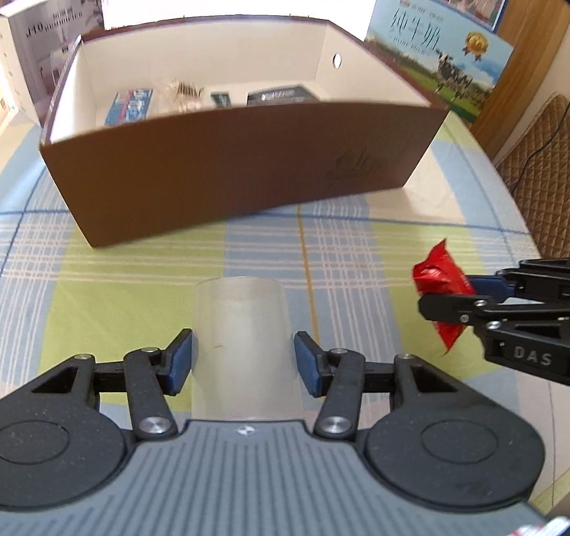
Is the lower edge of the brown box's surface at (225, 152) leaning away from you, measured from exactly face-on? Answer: yes
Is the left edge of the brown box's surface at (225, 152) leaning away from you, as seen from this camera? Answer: no
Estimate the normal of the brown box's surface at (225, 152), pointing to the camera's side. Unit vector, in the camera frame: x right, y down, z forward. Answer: (0.35, 0.86, -0.38)
